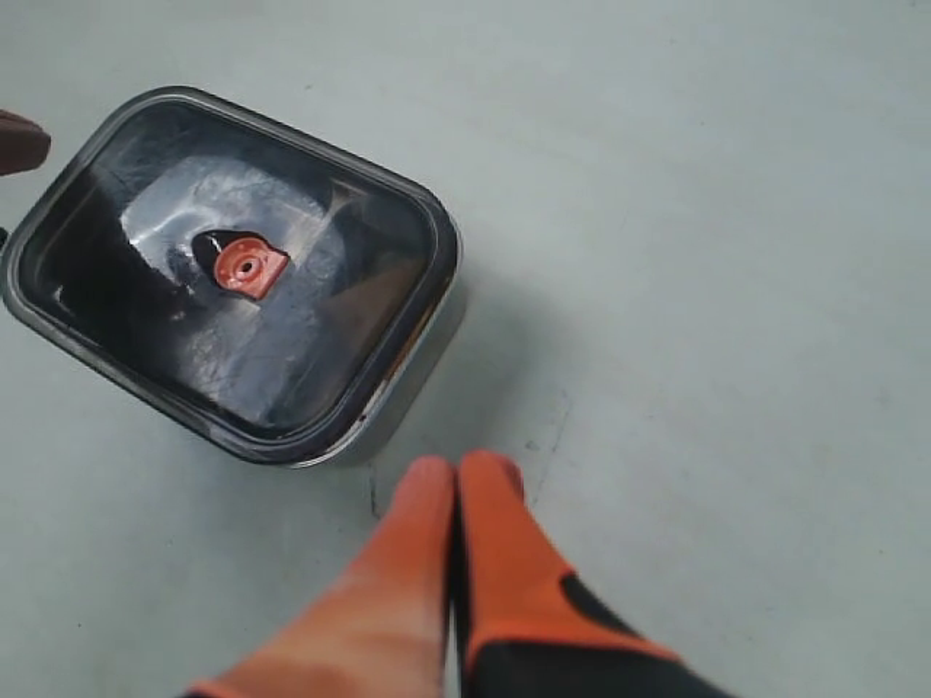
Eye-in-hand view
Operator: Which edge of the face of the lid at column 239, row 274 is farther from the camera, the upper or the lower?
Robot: the upper edge
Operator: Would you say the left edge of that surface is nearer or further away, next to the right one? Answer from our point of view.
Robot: further away
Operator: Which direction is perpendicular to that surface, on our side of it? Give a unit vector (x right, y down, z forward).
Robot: [-0.18, -0.34, -0.92]
